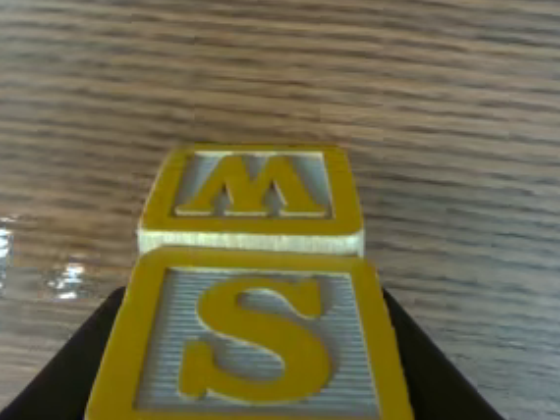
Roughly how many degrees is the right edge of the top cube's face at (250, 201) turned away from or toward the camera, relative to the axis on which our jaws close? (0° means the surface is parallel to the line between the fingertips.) 2° toward
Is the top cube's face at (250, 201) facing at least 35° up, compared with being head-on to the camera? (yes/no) Yes
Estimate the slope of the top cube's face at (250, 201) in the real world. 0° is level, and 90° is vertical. 86°
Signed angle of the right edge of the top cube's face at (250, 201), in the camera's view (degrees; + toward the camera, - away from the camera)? 3
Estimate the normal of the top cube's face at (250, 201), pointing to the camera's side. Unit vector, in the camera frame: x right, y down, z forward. [-0.01, -0.84, -0.54]
